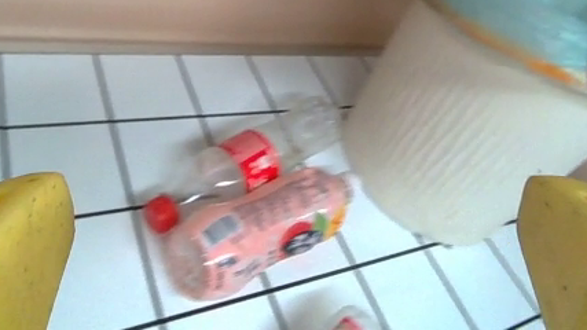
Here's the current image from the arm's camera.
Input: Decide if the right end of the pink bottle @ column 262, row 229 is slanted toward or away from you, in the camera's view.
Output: away from me
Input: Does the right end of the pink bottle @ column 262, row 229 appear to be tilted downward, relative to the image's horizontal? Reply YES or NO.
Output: NO
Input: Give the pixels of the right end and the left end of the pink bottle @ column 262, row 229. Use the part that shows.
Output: column 349, row 185 and column 169, row 276
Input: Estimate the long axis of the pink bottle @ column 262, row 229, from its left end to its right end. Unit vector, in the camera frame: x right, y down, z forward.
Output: x=0.72, y=-0.29, z=0.63
